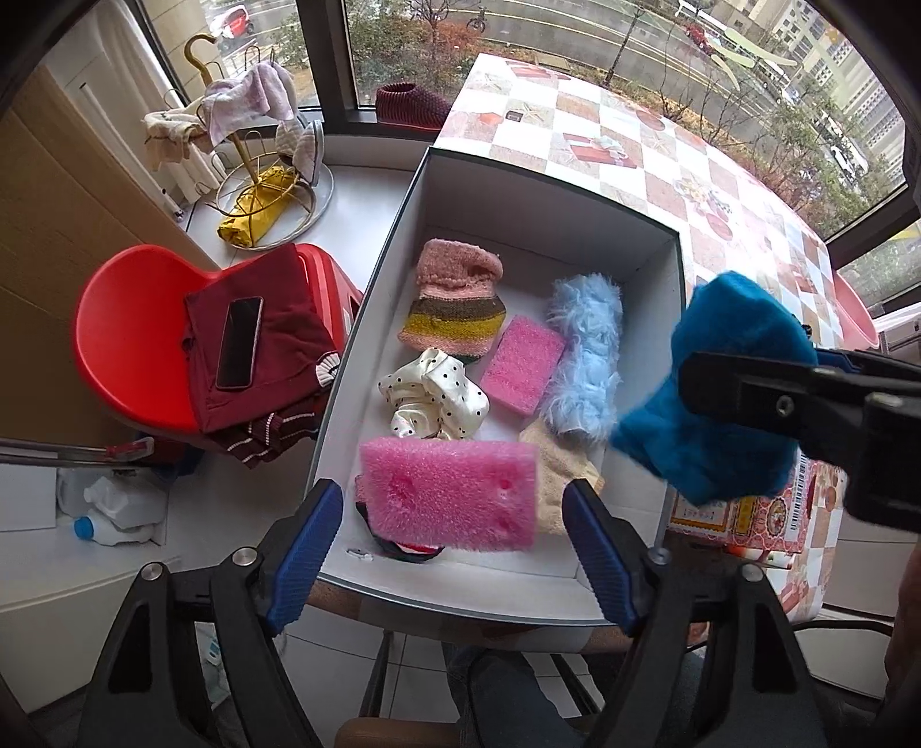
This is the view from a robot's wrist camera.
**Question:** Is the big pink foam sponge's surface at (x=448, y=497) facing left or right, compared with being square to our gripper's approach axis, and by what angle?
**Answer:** left by 3°

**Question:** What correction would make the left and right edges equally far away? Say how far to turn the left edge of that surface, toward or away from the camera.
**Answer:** turn it toward the camera by 3°

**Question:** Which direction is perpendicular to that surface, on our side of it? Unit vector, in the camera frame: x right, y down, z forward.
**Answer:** (-0.01, 0.06, -1.00)

